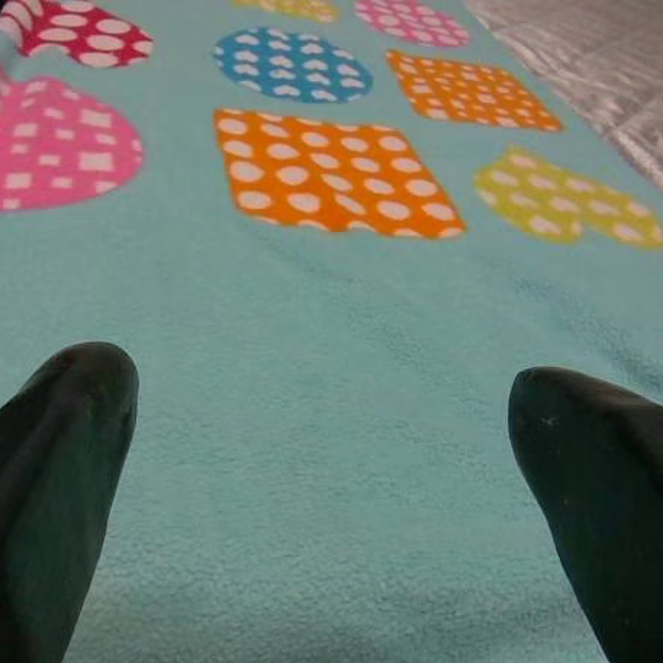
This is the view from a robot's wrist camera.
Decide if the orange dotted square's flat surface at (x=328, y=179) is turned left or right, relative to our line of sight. right
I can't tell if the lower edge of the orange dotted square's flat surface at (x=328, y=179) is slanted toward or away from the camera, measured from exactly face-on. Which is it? toward
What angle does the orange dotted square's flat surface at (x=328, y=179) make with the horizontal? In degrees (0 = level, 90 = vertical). 1 deg
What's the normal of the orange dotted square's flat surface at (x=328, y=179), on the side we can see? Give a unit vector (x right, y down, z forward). x=0.24, y=-0.72, z=-0.65
